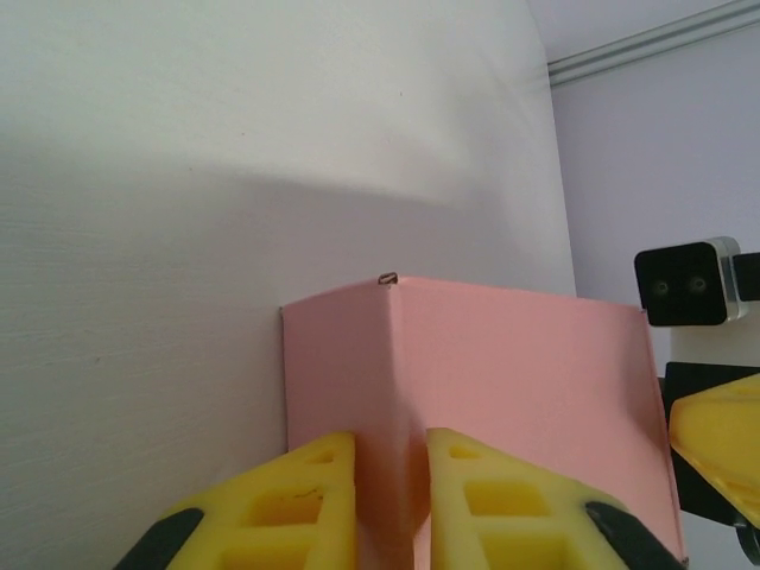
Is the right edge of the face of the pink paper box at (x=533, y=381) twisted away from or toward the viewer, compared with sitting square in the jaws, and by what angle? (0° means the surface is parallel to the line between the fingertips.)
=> 44° away
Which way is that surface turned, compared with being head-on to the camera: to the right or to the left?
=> right
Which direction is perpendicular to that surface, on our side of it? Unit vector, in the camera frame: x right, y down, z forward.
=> x=0.69, y=-0.16, z=-0.70
